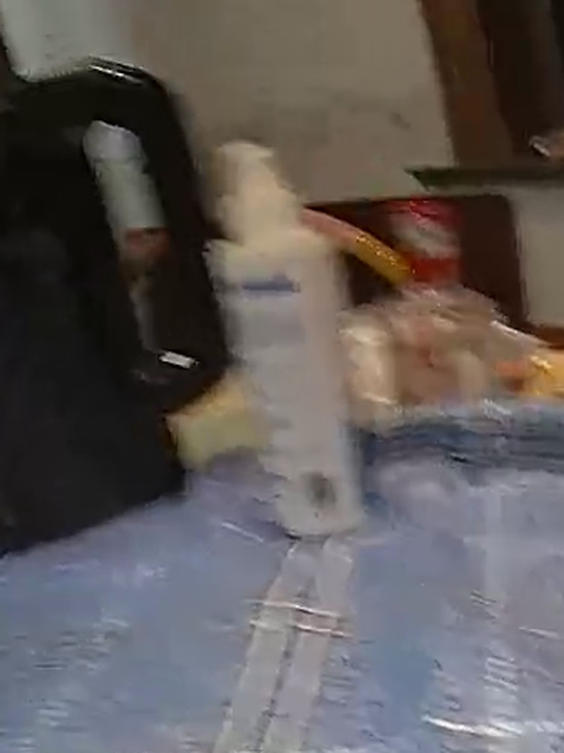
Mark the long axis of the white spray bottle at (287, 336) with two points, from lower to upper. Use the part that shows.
(326, 535) and (243, 142)
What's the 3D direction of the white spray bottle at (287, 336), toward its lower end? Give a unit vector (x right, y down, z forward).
x=0.18, y=0.98, z=0.13
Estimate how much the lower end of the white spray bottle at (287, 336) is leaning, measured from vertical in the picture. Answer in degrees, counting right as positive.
12
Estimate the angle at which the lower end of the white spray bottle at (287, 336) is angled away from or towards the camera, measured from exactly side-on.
away from the camera by 5 deg
